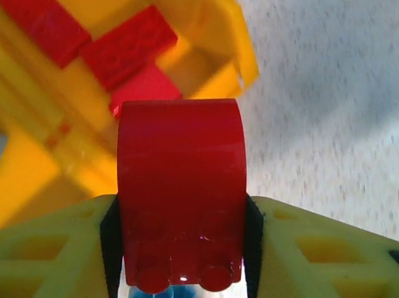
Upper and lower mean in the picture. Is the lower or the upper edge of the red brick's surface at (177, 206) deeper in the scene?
Lower.
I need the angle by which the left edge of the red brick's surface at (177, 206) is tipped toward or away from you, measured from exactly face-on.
3 degrees toward.
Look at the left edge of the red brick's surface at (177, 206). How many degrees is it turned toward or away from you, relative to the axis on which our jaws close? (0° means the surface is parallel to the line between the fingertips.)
3 degrees toward.
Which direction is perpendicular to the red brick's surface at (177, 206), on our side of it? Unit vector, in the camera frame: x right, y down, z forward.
(0.10, 0.34, -0.94)
